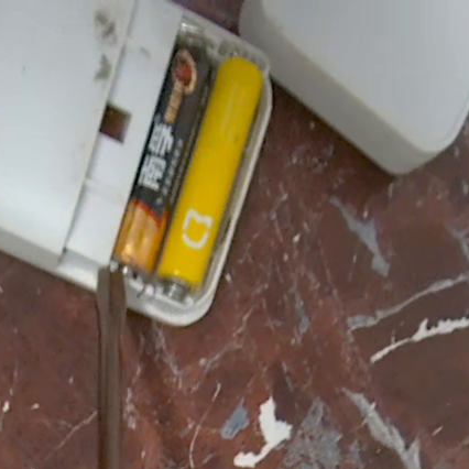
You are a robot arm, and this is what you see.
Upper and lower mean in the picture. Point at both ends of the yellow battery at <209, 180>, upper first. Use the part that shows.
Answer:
<247, 60> and <176, 285>
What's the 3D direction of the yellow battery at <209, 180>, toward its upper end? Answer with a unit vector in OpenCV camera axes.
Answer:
(0.31, -0.88, 0.36)
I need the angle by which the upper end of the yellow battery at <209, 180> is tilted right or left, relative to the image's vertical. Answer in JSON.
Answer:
{"direction": "right", "degrees": 18}
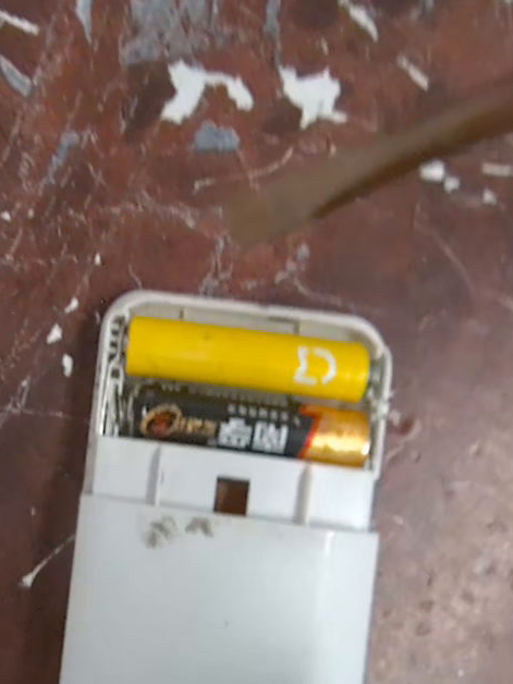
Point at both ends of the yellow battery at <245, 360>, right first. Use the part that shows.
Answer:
<368, 380> and <127, 341>
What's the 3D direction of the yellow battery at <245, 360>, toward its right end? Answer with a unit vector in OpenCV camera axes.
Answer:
(0.98, 0.16, 0.13)
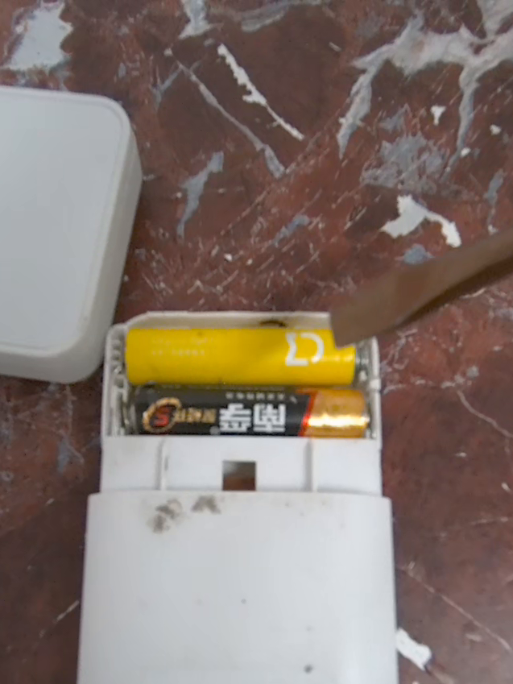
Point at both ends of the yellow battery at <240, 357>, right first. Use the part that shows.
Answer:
<356, 356> and <125, 359>
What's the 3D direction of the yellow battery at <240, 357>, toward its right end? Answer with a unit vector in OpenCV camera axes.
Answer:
(1.00, -0.01, -0.02)
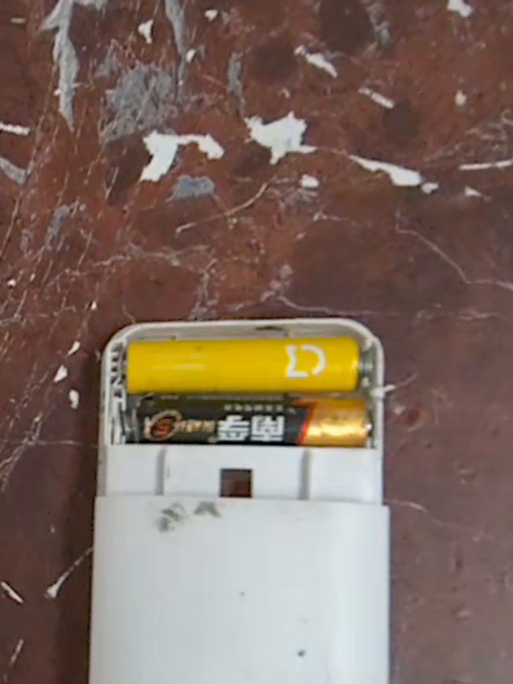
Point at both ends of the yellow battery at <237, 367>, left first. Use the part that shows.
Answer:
<125, 370> and <361, 364>
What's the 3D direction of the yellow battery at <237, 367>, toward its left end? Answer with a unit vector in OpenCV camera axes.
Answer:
(-1.00, 0.01, -0.08)
